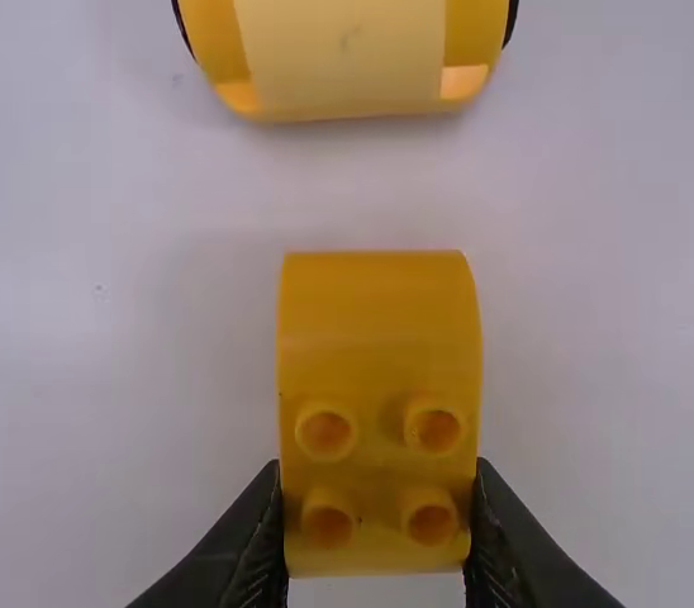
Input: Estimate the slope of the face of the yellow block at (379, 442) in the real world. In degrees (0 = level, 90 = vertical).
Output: 5 deg
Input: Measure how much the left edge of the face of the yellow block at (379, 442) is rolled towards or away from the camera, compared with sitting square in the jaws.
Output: towards by 2 deg
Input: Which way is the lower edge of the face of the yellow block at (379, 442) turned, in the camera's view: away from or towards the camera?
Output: away
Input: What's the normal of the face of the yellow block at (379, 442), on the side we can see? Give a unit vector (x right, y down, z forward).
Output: (-0.01, 0.18, -0.98)
